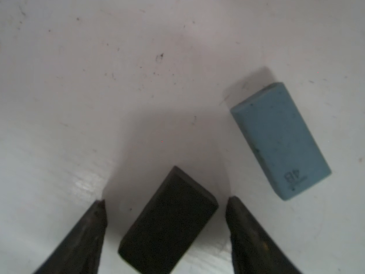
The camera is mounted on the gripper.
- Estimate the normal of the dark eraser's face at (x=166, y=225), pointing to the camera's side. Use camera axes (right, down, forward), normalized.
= [0.09, 0.19, -0.98]
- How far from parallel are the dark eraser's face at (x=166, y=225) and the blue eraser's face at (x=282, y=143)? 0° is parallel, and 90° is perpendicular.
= 5°.
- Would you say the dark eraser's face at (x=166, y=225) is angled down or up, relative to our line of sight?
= Down.
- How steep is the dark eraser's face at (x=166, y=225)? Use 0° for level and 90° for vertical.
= 2°.
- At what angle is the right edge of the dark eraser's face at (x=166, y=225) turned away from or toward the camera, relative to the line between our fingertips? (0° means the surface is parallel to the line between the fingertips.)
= 0°.
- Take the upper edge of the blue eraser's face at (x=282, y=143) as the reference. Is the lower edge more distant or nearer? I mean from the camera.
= More distant.
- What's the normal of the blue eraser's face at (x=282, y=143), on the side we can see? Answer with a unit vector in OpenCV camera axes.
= [0.04, 0.25, -0.97]
